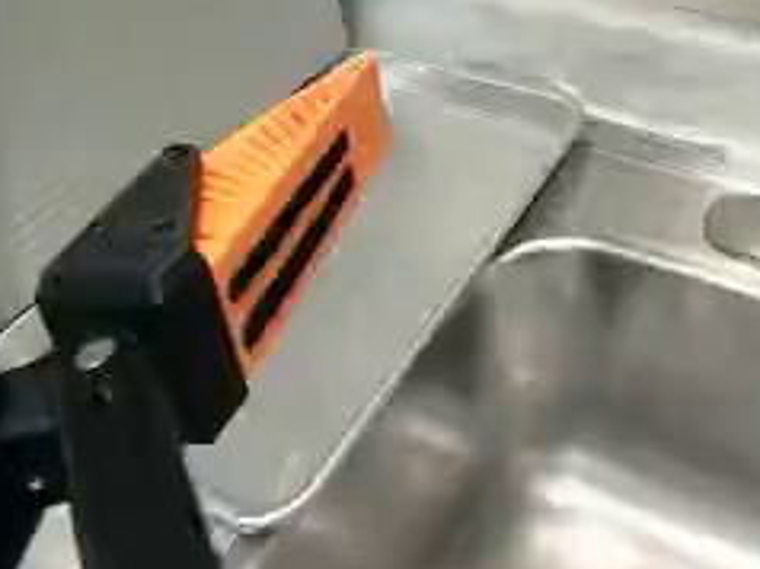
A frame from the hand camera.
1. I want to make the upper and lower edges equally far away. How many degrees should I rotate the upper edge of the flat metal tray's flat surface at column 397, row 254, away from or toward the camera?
Turn it 43° toward the camera.
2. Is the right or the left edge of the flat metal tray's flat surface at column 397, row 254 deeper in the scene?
Left.
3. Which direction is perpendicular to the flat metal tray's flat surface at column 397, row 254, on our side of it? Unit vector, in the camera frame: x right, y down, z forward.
[-0.26, -0.64, -0.73]
